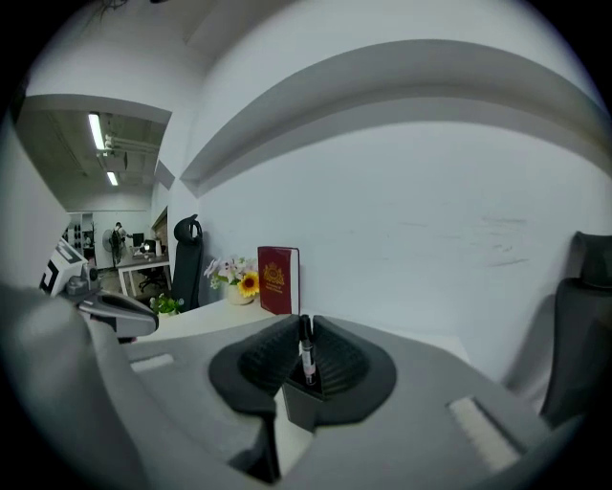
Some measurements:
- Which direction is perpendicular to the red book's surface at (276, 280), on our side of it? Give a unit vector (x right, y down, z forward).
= x=-0.58, y=0.04, z=-0.81
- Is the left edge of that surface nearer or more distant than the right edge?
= More distant
